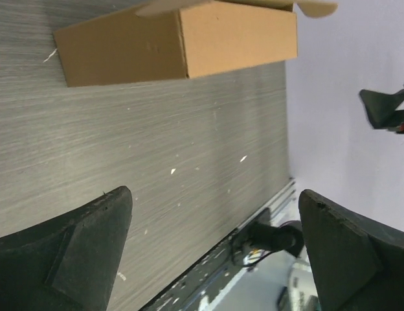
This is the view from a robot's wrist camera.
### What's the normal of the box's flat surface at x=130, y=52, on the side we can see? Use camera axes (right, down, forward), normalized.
(-0.59, 0.33, -0.73)

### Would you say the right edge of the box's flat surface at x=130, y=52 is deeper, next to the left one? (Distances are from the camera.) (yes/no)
No

